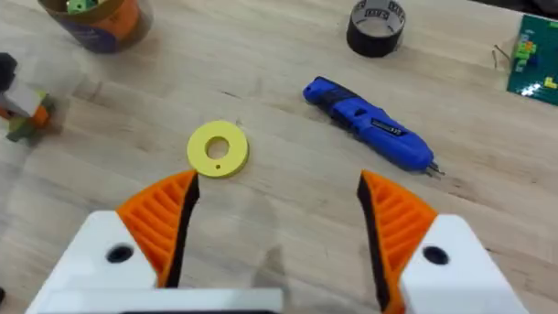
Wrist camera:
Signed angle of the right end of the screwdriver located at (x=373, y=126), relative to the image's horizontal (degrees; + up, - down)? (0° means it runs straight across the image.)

-36

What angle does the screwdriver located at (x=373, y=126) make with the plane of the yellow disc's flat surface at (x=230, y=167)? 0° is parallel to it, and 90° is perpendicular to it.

1 deg

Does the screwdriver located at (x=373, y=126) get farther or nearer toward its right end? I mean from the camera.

nearer

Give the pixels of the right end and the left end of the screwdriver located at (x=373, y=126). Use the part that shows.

(x=441, y=176) and (x=310, y=80)

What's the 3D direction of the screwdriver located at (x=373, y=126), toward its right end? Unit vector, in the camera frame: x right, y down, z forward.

[0.72, 0.63, -0.30]

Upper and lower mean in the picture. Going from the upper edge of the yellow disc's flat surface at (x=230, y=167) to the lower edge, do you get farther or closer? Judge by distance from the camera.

closer

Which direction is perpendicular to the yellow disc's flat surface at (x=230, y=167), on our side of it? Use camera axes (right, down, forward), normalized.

[-0.04, -0.36, -0.93]

